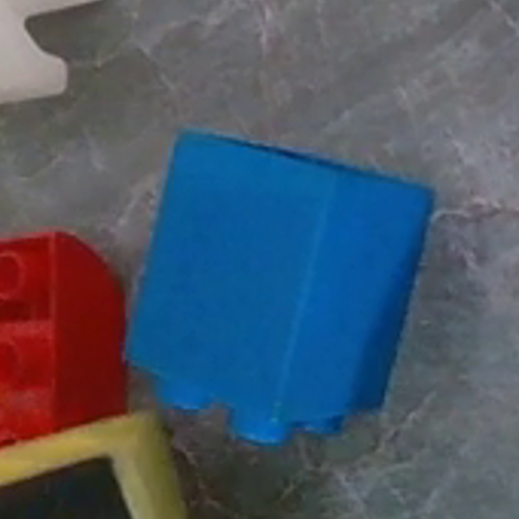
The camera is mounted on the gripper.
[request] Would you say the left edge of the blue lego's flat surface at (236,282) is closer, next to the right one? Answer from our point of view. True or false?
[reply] False
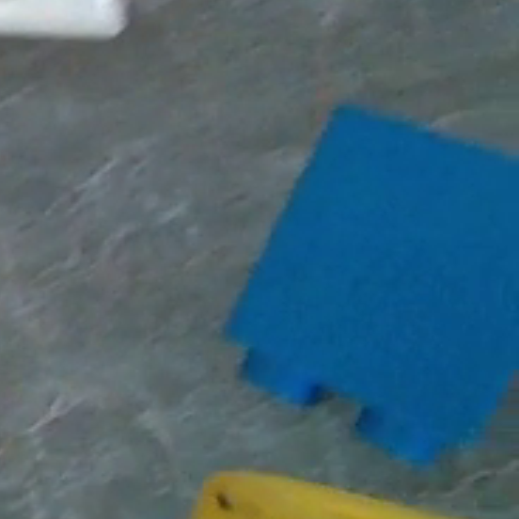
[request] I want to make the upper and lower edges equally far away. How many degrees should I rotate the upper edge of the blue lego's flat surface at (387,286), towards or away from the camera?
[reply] Turn it 5 deg towards the camera
